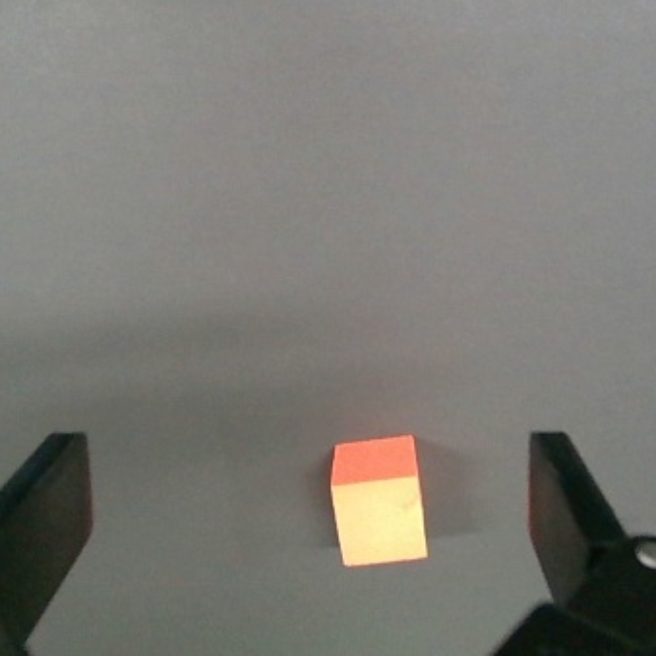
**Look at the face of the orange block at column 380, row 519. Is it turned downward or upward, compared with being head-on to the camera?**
Down.

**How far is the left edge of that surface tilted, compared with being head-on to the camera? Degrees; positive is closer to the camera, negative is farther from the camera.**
0

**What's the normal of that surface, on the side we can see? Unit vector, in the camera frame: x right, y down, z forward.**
(-0.06, 0.33, -0.94)

